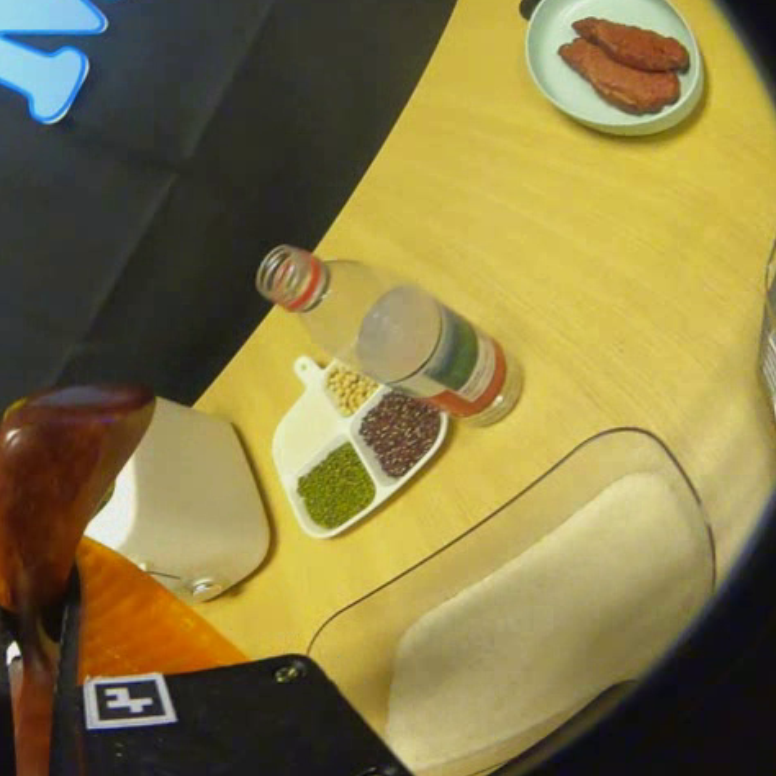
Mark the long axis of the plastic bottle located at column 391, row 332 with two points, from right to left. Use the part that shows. column 508, row 412 and column 263, row 259
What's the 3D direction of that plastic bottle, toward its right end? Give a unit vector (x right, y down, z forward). (0.69, 0.41, 0.60)
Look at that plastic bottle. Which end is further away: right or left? the right end
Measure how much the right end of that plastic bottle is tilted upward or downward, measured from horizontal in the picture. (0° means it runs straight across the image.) 32° downward
